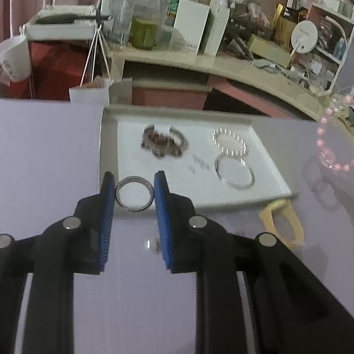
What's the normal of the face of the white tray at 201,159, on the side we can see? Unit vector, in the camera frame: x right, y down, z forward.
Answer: x=0.27, y=-0.61, z=-0.74
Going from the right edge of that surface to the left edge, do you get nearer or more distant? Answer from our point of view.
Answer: nearer
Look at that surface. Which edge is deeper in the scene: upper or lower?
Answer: the upper edge
